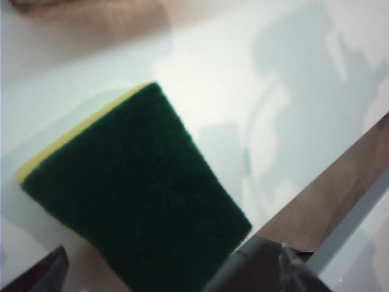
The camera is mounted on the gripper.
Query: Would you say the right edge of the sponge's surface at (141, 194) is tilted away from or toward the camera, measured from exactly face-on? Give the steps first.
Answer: Normal (right, down, forward): x=0.52, y=0.05, z=-0.85
Result: away from the camera
